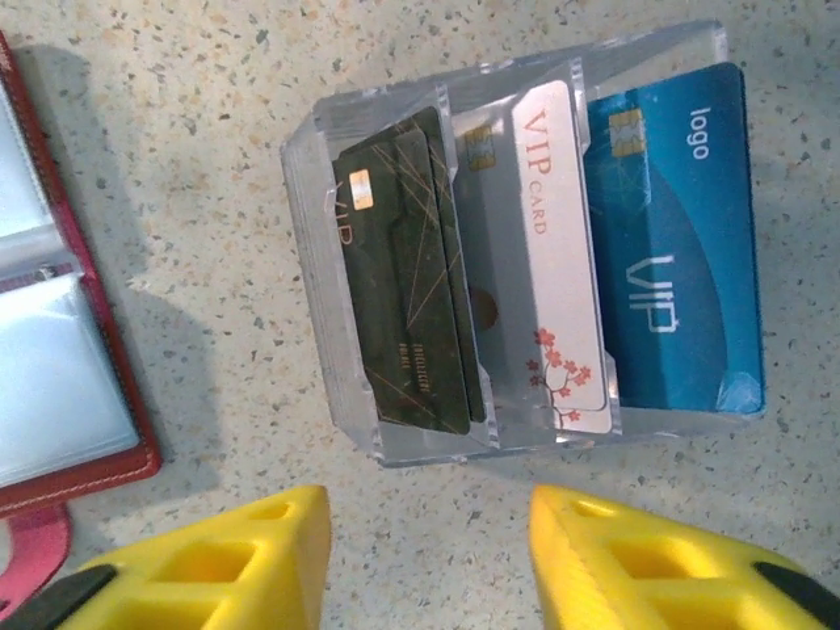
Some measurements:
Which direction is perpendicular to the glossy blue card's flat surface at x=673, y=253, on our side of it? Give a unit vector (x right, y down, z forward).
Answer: x=-0.58, y=0.20, z=-0.79
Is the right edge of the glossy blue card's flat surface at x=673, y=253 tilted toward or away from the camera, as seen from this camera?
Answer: toward
